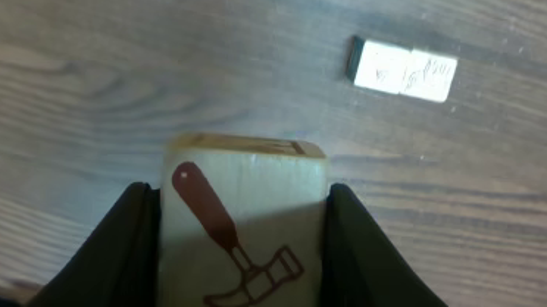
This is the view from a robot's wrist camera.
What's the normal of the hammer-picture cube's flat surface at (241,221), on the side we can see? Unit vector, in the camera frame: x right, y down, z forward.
[0.11, 0.21, -0.97]
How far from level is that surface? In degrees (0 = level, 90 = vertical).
10 degrees.
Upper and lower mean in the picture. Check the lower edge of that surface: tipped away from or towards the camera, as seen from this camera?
Away.
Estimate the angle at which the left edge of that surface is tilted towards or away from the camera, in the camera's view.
Towards by 3 degrees.
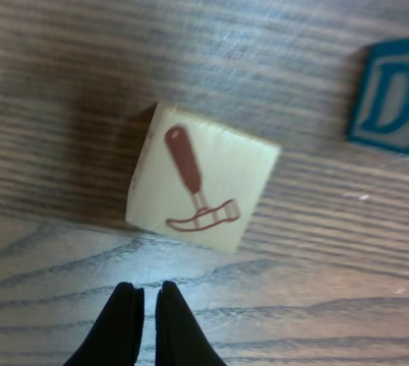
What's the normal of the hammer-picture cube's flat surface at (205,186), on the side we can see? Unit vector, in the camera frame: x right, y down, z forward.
[0.17, 0.26, -0.95]
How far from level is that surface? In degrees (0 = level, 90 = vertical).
1 degree.
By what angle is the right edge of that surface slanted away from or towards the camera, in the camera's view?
Away by 10 degrees.
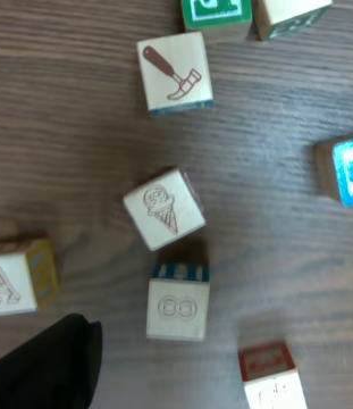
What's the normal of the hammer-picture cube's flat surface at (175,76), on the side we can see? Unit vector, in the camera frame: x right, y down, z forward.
[-0.07, 0.15, -0.99]
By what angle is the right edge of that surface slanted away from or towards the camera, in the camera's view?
Towards by 4 degrees.
